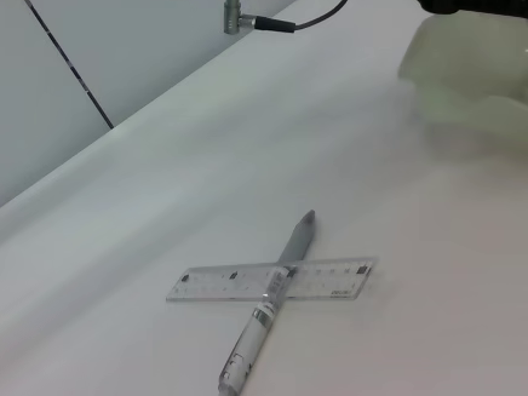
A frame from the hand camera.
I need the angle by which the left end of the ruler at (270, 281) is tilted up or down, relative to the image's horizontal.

3 degrees down

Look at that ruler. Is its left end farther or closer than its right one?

farther

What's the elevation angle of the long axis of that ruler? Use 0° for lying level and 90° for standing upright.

3 degrees

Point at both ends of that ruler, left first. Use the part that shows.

(166, 286) and (378, 276)

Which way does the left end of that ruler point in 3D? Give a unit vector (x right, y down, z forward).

[-0.75, 0.13, 0.65]

